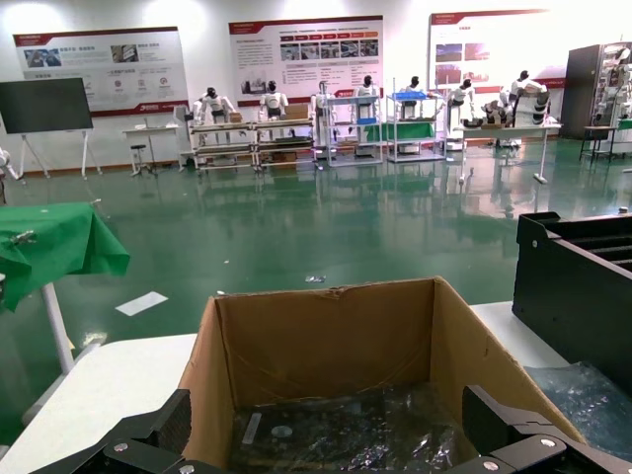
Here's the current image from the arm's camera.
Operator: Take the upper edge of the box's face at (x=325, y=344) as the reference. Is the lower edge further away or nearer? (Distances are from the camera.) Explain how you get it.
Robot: Normal (right, down, forward): (0.06, 0.34, -0.94)
Result: further away
